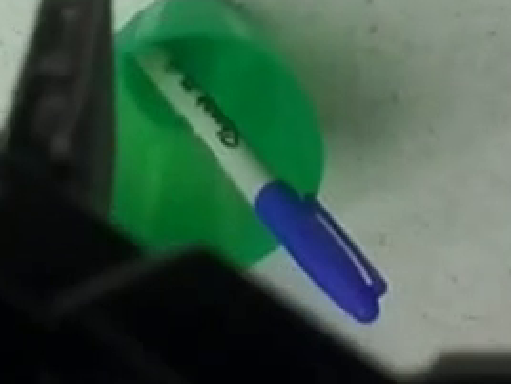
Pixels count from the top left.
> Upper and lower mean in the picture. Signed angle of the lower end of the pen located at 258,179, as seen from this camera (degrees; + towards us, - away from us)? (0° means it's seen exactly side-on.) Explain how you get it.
Ends: lower 378,313; upper 143,51
Axis, upper to lower (right, down, forward): (0.55, 0.61, -0.57)
Result: 36
